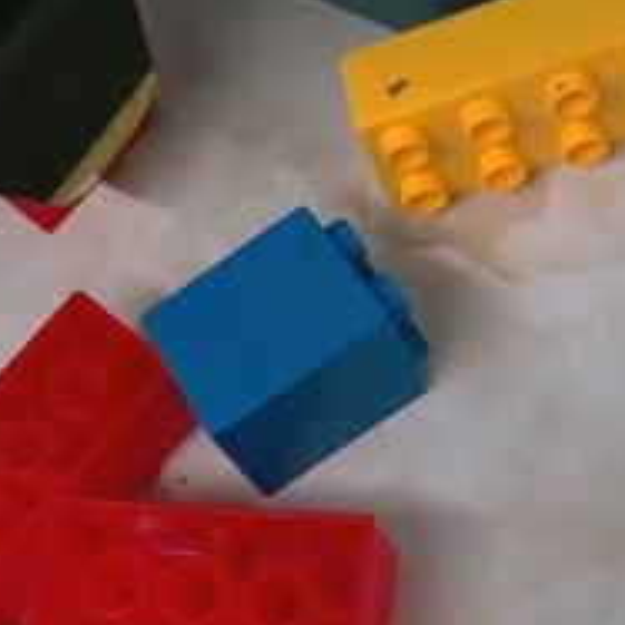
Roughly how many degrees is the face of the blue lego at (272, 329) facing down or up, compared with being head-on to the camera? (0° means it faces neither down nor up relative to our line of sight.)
28° up
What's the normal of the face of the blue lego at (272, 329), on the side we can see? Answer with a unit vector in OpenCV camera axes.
(-0.28, -0.45, -0.84)
